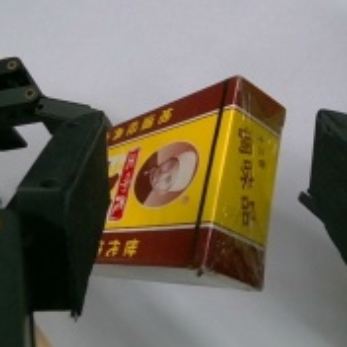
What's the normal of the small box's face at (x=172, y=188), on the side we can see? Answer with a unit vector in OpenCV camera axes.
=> (-0.71, -0.39, -0.59)
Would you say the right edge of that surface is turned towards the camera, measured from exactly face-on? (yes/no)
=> Yes
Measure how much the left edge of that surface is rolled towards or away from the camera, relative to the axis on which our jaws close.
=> 45° away
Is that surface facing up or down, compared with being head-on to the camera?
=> Up
